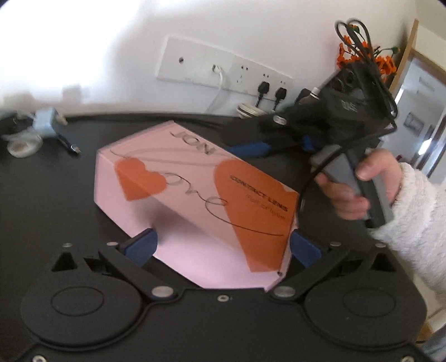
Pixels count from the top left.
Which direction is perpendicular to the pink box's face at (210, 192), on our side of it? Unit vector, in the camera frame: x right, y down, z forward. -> (0.33, -0.74, -0.59)
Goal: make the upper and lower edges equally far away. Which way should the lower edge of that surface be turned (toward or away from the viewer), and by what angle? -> Turn it away from the viewer by 47 degrees
